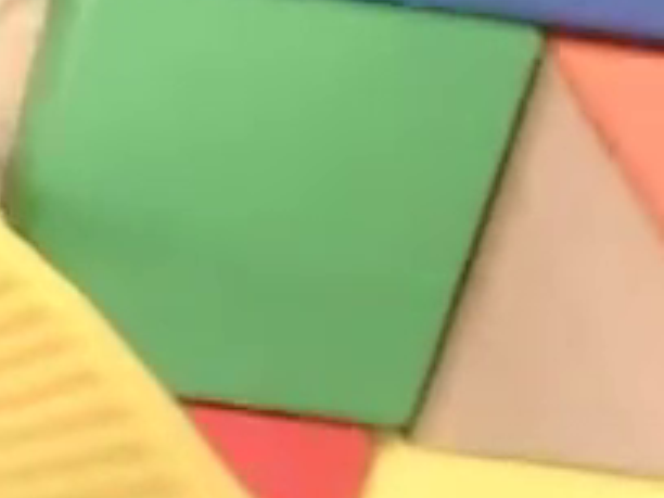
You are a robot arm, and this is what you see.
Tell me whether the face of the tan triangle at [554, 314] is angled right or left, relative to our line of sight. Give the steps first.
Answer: Normal (right, down, forward): x=0.35, y=0.46, z=-0.82
Result: Right.
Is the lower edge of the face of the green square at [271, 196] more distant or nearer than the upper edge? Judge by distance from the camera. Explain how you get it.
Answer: Normal (right, down, forward): x=0.36, y=0.44, z=-0.82
Result: More distant.
